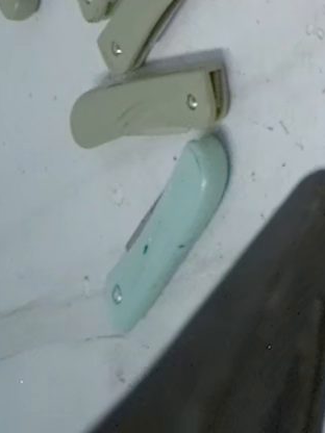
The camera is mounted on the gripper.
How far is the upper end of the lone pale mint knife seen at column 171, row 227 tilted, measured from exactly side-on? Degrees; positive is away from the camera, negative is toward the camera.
-55
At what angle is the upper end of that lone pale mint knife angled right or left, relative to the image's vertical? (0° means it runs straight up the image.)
30° right.
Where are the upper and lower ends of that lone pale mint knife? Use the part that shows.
column 224, row 136 and column 111, row 331
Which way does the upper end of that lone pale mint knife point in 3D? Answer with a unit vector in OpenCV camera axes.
[0.28, -0.52, -0.81]
